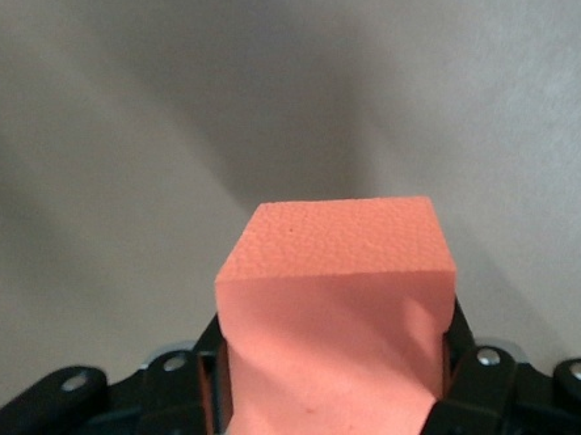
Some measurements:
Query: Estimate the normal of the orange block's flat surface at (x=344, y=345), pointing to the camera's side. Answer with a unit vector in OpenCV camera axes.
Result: x=-0.12, y=0.32, z=-0.94
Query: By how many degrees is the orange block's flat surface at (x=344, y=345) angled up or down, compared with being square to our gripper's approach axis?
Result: 1 degree down
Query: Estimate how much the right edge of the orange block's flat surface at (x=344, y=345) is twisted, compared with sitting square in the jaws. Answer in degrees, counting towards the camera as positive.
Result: -2
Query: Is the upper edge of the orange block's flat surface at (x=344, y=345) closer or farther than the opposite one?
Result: closer
